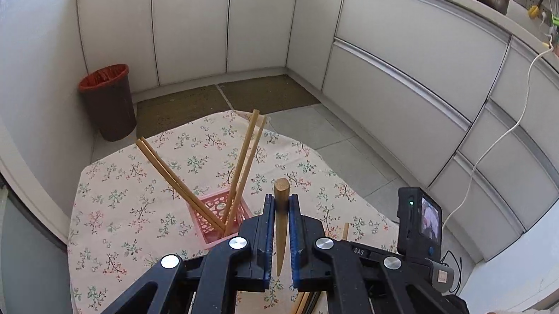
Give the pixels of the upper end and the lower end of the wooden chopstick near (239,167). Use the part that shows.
(256,109) and (223,225)
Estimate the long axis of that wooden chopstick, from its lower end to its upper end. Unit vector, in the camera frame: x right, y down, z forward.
(0.31, -0.94, -0.17)
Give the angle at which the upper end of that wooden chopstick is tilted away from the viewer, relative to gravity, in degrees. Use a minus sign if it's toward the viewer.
31
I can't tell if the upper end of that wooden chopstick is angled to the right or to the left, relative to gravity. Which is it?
To the right.
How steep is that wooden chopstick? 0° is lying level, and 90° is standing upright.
55 deg.
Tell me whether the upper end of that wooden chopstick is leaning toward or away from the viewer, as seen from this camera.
Toward the viewer.
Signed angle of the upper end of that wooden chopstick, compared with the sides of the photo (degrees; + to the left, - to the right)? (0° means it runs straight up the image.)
-16
